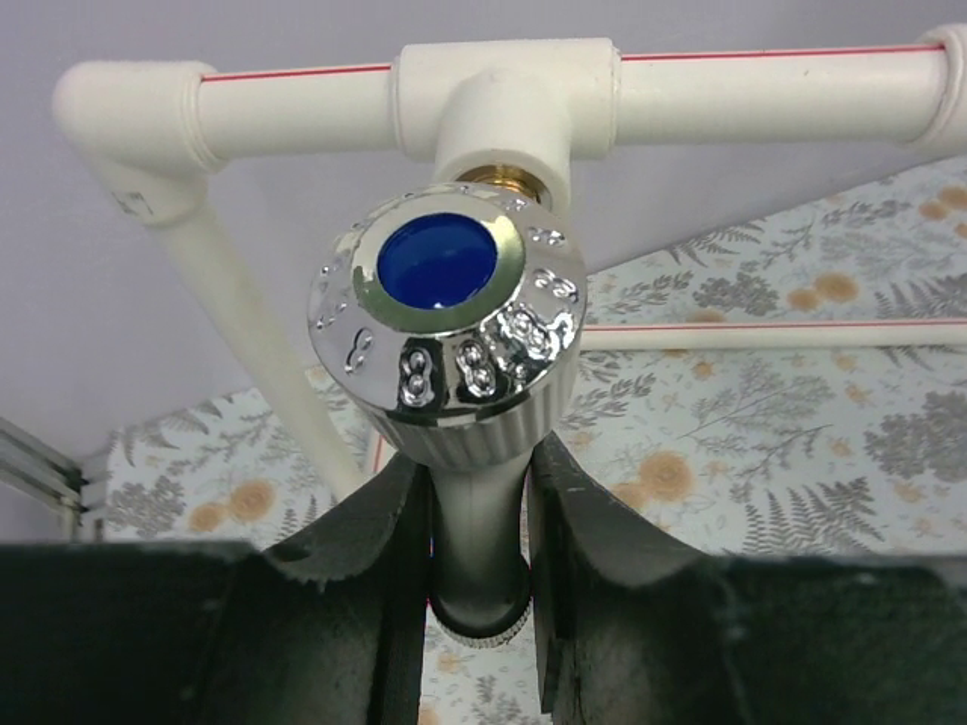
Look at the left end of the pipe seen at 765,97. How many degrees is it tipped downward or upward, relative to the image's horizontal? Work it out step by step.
Ends: left 617,102; right 945,89
Result: 2 degrees downward
